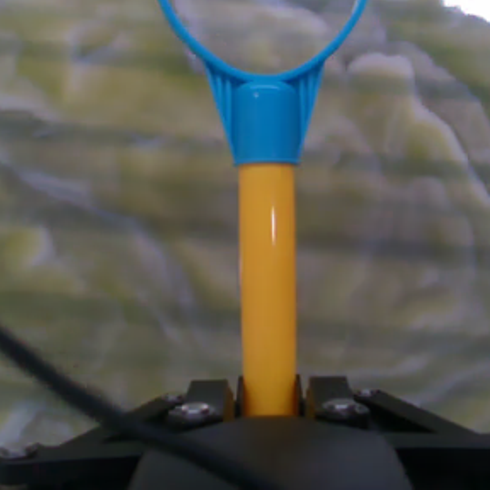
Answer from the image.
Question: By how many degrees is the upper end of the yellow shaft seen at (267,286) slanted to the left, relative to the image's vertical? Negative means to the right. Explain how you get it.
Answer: Ends: upper (266,164); lower (268,415)
Result: 0

